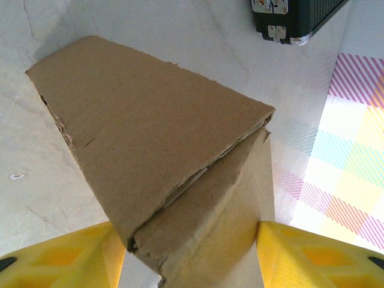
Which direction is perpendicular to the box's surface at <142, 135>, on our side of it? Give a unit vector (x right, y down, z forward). [-0.20, -0.64, -0.74]
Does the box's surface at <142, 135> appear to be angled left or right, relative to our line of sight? Left
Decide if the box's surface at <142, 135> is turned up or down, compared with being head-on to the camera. Up
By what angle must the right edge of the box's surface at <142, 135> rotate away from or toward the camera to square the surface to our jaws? Turn it 12 degrees away from the camera
